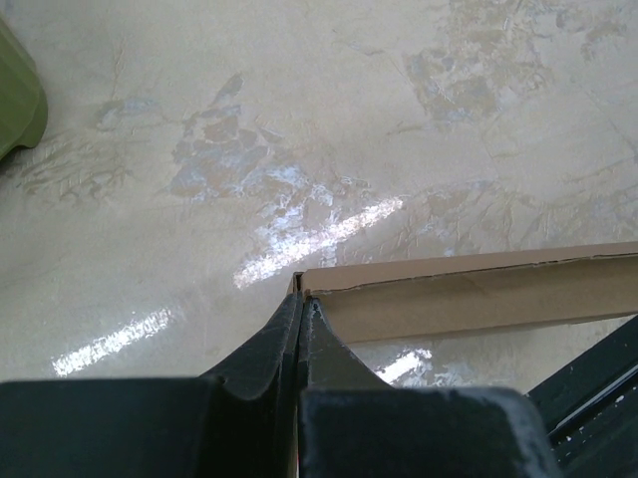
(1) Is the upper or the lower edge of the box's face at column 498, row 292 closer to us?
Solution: The upper edge
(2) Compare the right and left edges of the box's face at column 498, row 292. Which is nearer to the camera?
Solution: The left edge
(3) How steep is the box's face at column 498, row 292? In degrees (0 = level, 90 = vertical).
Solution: 18 degrees
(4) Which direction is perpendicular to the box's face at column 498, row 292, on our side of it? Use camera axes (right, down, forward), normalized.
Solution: (0.18, 0.08, -0.98)
